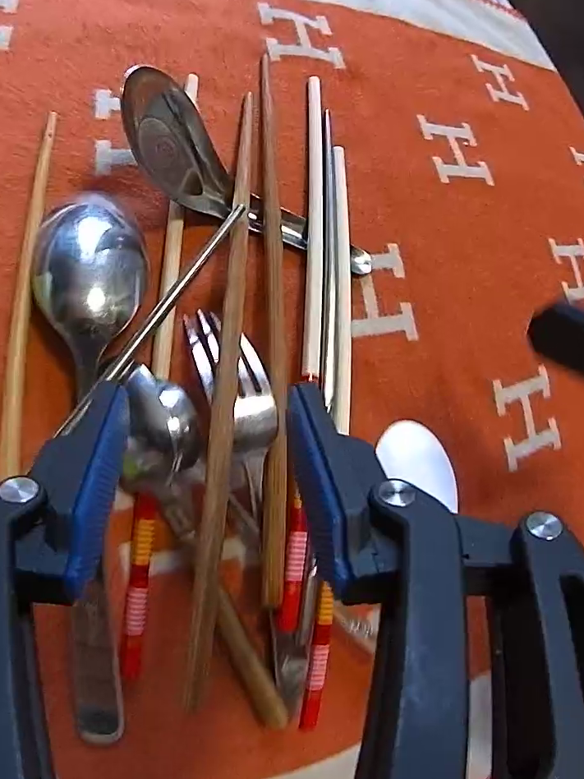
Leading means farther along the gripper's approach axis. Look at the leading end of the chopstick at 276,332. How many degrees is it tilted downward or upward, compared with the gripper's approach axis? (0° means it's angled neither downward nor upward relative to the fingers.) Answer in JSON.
{"direction": "up", "degrees": 49}
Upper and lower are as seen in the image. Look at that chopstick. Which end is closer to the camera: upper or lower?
lower
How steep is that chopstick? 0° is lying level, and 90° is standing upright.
3°
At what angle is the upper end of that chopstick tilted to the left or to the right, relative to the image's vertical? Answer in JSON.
{"direction": "left", "degrees": 1}
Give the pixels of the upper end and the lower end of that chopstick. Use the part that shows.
263,53 and 272,608
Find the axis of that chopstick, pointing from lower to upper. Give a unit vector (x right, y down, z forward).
[-0.02, -0.97, 0.22]
